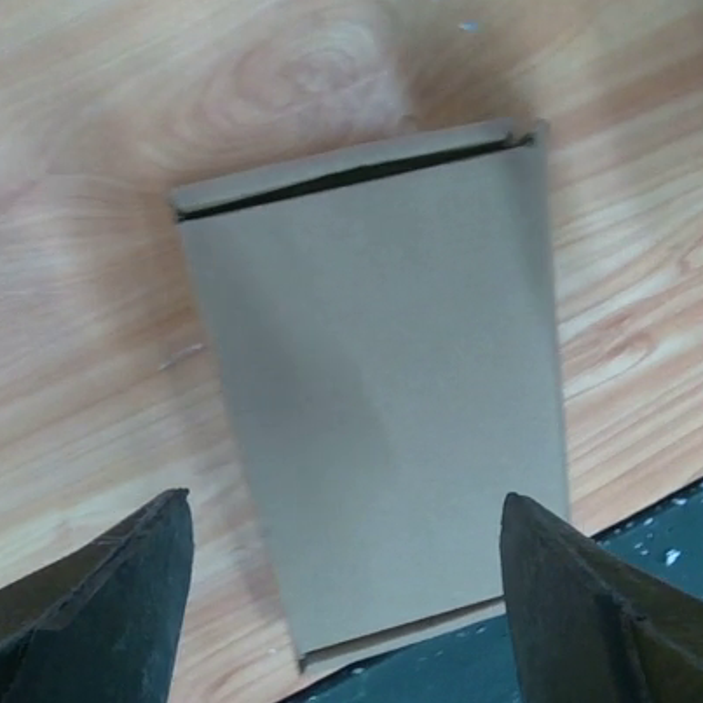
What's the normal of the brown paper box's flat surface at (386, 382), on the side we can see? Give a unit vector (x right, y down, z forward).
x=0.20, y=0.28, z=-0.94
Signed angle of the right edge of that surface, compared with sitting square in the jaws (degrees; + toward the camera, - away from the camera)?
-11
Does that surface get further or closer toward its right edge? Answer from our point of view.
Further
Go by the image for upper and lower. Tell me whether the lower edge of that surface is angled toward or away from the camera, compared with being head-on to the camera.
Away
